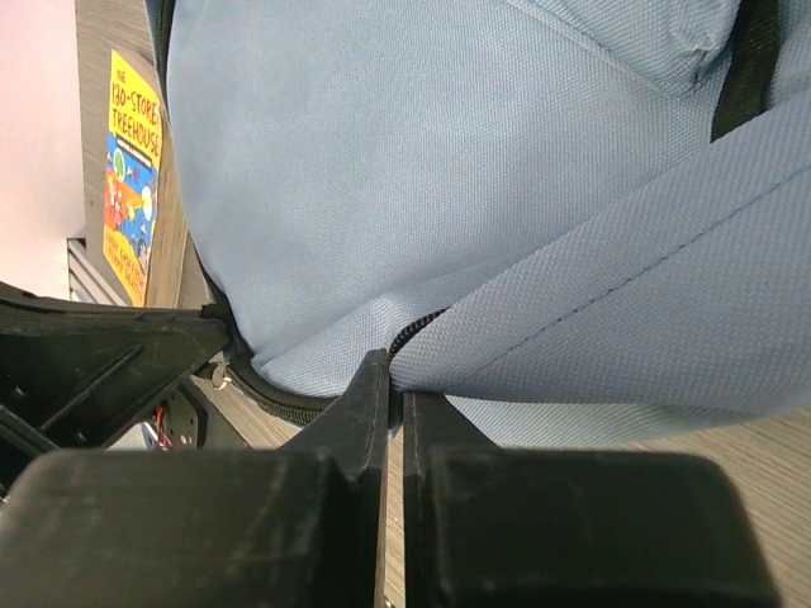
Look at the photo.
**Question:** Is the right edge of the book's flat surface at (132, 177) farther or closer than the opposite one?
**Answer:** Closer.

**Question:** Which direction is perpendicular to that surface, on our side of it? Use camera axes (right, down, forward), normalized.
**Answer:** x=-0.70, y=0.14, z=-0.70

